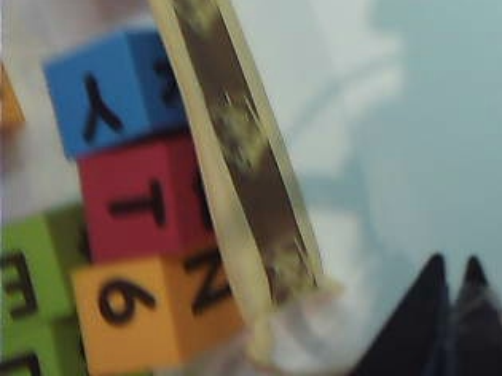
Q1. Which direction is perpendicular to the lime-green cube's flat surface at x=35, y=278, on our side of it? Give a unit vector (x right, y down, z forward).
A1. [-0.55, 0.17, -0.82]

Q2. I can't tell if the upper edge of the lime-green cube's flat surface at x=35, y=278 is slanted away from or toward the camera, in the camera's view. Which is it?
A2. toward

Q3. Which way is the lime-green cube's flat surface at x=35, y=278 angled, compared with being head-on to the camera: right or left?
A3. left

